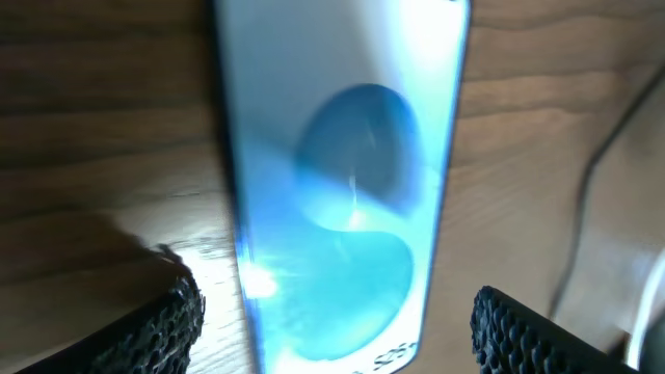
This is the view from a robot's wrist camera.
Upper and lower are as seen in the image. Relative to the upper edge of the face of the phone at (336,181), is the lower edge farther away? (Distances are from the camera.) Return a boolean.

true

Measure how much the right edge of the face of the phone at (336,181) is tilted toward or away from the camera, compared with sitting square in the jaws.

29° away from the camera

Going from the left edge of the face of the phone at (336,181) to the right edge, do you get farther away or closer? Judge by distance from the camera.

farther away

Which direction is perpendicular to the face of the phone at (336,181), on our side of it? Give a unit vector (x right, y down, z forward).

(0.48, 0.36, -0.80)

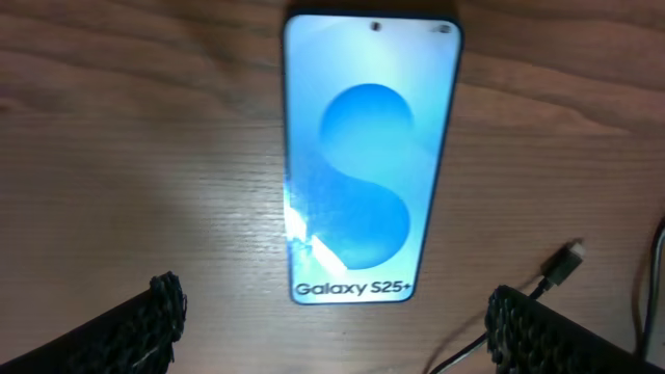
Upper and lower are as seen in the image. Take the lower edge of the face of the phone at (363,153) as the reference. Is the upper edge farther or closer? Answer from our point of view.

closer

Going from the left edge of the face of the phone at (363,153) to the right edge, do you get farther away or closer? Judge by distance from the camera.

farther away

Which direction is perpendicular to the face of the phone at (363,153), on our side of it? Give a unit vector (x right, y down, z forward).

(0.08, 0.46, -0.89)

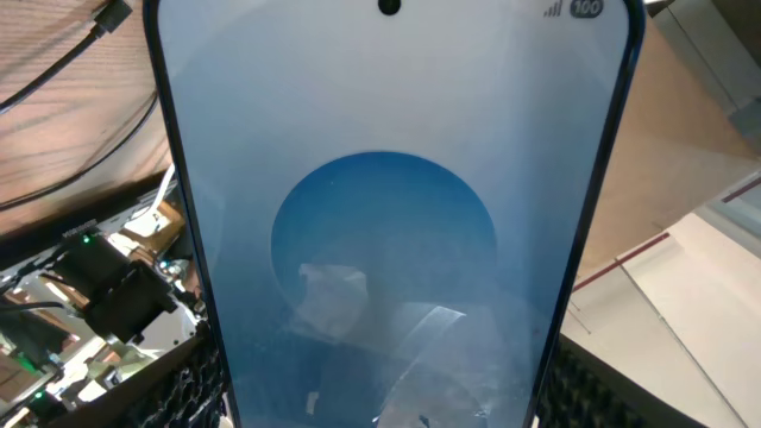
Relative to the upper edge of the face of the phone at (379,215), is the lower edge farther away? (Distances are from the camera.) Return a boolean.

true

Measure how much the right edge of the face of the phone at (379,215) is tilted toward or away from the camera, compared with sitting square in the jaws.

3° toward the camera

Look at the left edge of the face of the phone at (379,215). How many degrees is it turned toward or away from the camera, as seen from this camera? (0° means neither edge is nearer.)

4° away from the camera

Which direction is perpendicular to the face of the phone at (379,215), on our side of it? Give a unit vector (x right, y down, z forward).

(-0.06, 0.39, -0.92)

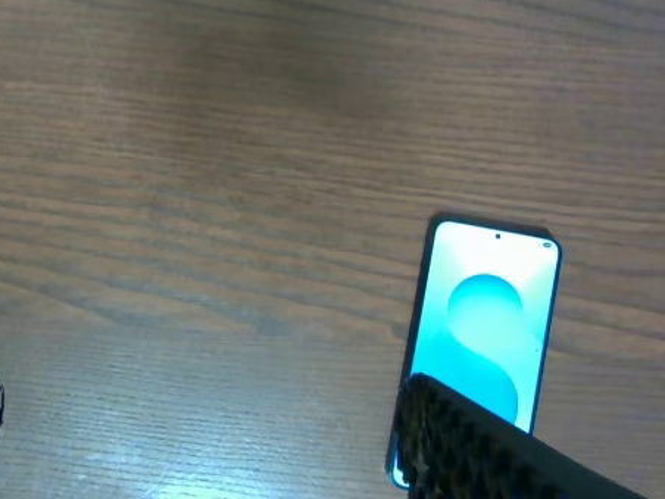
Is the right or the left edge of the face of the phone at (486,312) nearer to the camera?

the left edge

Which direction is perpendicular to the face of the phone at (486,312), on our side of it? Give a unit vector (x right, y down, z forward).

(0.22, -0.02, -0.98)

